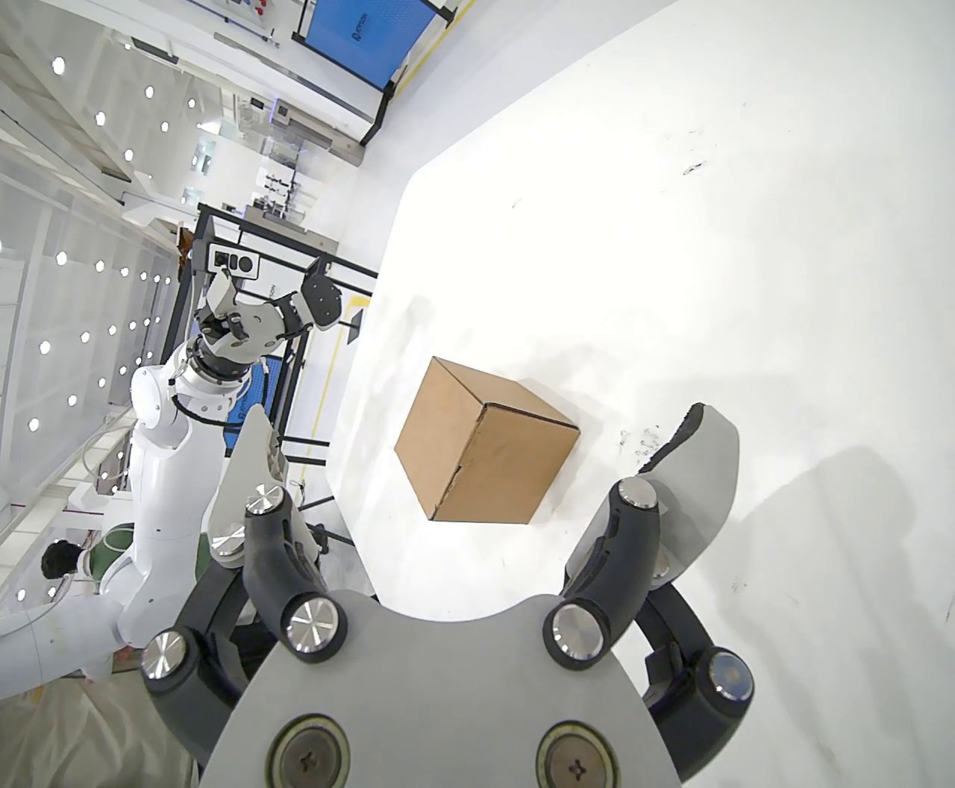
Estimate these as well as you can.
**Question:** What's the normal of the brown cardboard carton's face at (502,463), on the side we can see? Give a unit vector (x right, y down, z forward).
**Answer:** x=0.43, y=0.42, z=-0.80

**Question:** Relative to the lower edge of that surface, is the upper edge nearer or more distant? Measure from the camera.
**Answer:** Nearer

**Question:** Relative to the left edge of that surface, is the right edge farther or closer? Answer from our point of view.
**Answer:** Farther

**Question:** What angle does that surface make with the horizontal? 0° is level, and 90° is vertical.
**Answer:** 89°

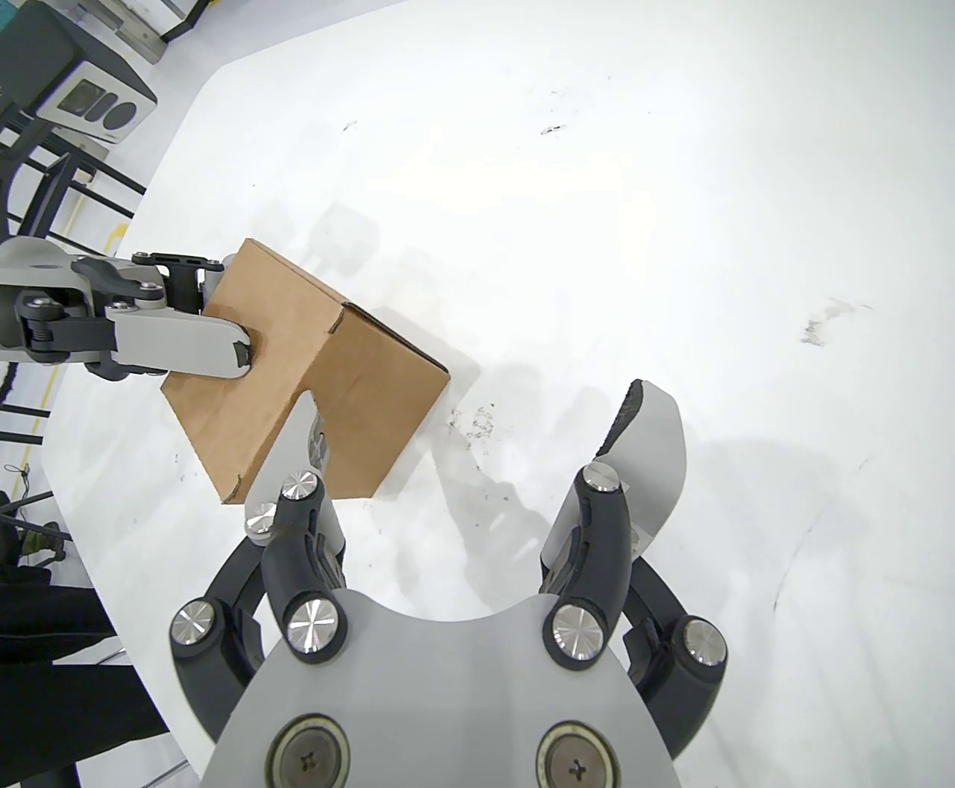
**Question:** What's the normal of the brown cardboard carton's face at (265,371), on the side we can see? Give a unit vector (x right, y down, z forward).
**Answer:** x=-0.41, y=-0.21, z=-0.89

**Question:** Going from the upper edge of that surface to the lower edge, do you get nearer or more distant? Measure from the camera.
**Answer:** Nearer

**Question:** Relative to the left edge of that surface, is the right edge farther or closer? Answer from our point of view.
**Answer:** Closer

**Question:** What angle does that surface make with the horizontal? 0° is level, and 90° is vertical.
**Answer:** 1°

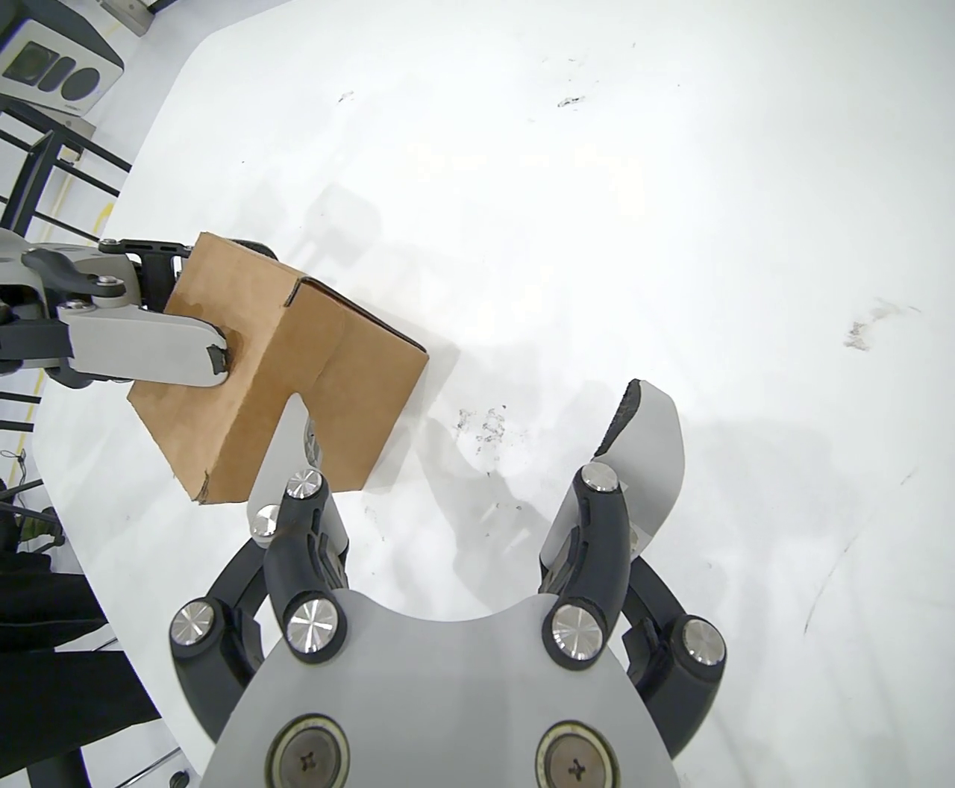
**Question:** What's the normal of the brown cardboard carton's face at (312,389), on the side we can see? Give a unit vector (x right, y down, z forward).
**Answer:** x=0.79, y=0.40, z=-0.46

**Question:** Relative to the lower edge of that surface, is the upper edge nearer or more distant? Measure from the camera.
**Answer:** Nearer

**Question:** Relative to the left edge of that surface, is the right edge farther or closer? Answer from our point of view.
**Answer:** Farther

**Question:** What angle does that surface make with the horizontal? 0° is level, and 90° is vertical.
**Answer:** 88°

